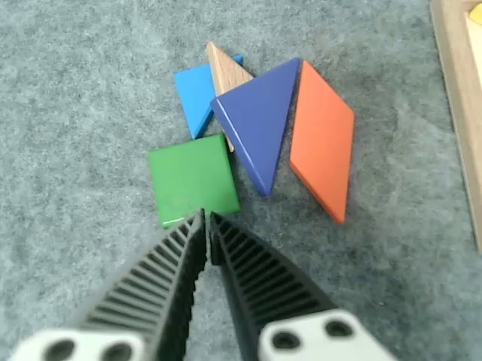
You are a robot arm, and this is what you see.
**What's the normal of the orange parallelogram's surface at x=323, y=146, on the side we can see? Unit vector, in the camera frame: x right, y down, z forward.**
(-0.08, -0.21, -0.98)

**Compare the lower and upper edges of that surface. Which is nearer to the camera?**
The lower edge.

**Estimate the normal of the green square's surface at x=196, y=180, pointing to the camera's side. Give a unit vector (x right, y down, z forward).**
(-0.14, -0.18, -0.97)

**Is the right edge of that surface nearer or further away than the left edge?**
Nearer.

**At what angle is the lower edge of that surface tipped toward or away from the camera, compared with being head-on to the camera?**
Toward the camera by 11 deg.

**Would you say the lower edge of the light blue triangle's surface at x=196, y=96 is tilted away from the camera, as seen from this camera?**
No.

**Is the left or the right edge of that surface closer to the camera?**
The right edge.

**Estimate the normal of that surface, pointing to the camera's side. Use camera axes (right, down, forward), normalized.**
(-0.10, -0.17, -0.98)

